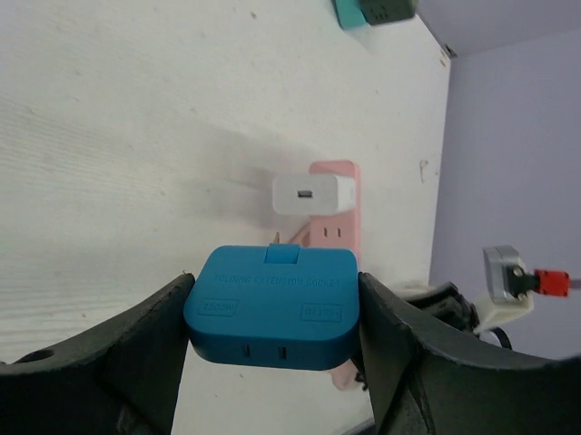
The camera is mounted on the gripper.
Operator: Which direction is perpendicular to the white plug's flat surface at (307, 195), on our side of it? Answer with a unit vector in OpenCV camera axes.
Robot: x=-0.42, y=0.17, z=-0.89
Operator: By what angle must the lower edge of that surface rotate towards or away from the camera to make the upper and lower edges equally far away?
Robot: turn it towards the camera by 7 deg
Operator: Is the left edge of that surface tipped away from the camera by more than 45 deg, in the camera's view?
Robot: no
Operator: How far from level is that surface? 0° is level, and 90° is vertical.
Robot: 72 deg
